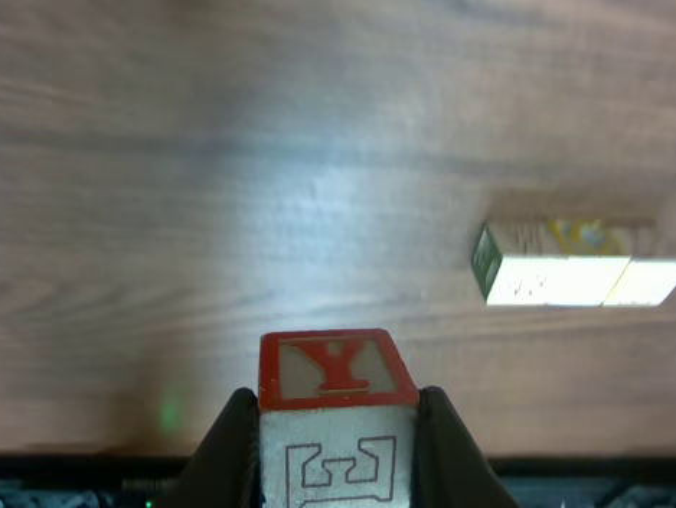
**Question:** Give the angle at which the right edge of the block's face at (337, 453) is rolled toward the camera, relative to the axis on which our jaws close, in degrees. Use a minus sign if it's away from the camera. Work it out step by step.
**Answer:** Normal (right, down, forward): (0.12, 0.21, -0.97)
Line between the fingertips: (1.00, 0.01, 0.02)
Result: -6

